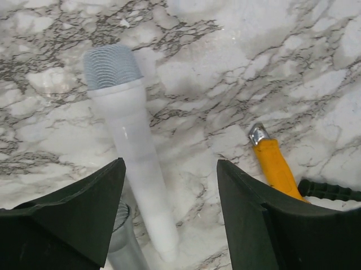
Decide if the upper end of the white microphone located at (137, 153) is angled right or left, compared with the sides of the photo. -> left
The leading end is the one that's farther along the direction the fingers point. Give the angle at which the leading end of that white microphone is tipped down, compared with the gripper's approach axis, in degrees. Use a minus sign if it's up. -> -64
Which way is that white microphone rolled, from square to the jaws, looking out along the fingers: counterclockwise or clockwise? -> counterclockwise
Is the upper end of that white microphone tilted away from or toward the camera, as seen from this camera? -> toward
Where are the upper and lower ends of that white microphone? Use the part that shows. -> (105, 45) and (171, 261)
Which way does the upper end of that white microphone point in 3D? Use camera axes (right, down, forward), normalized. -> [-0.19, -0.90, -0.40]
